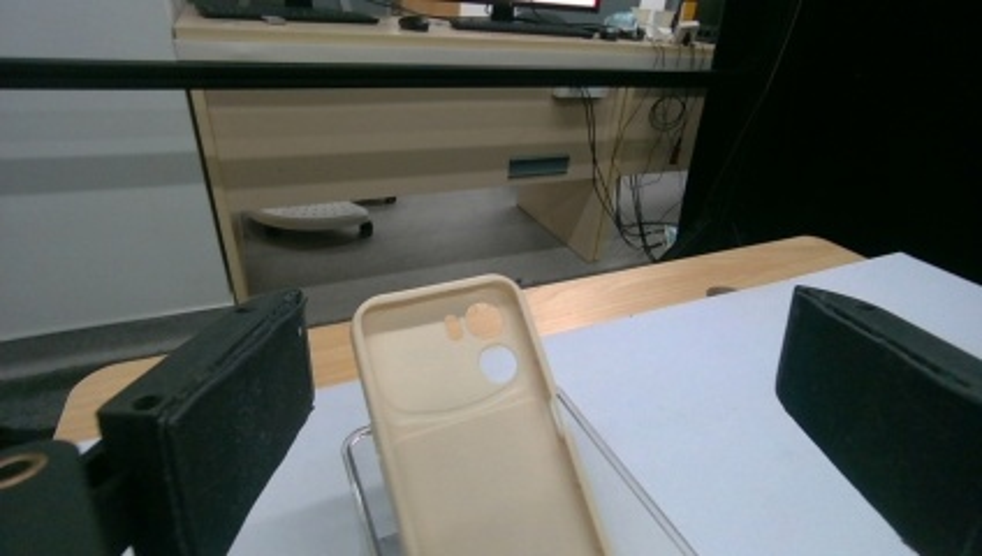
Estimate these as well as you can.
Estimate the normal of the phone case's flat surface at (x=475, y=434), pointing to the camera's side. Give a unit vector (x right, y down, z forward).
(0.28, -0.38, -0.88)
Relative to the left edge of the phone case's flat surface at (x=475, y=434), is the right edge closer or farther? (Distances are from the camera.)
farther
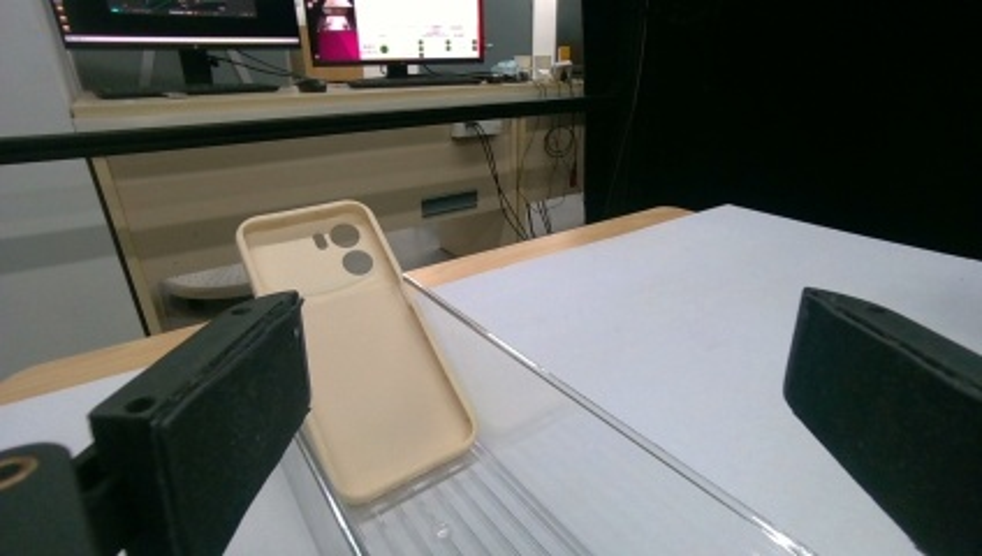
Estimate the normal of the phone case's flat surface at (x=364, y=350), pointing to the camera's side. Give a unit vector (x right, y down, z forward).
(0.30, -0.50, -0.81)
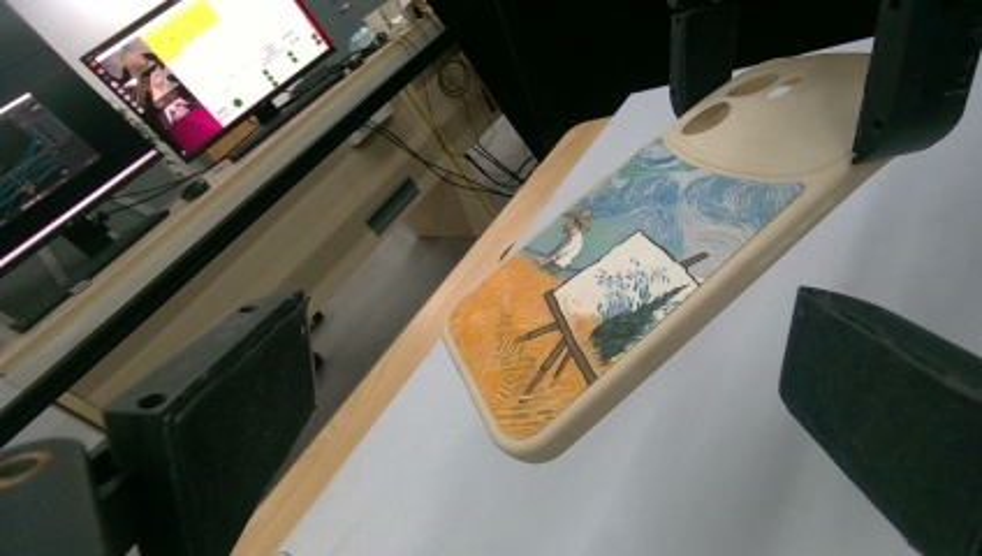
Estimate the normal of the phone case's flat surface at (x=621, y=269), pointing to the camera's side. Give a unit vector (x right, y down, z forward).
(-0.57, -0.58, -0.58)
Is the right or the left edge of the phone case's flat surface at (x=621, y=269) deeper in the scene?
the left edge
